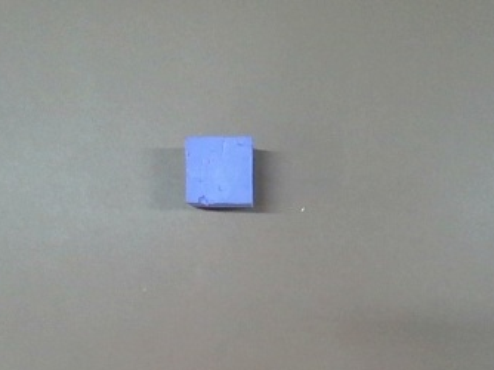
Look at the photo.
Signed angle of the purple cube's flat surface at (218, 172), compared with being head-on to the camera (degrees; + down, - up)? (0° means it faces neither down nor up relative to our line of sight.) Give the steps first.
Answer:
Normal (right, down, forward): x=-0.04, y=-0.09, z=-1.00
Result: -6
